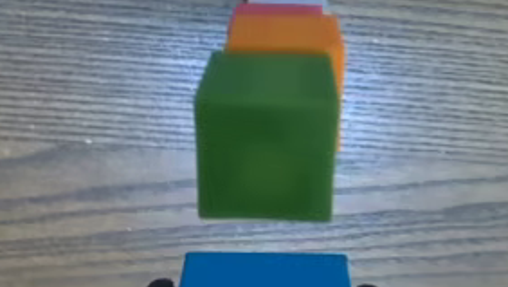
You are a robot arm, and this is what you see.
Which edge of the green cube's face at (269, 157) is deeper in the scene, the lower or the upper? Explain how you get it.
Normal (right, down, forward): (-0.04, 0.38, -0.92)
Result: Lower.
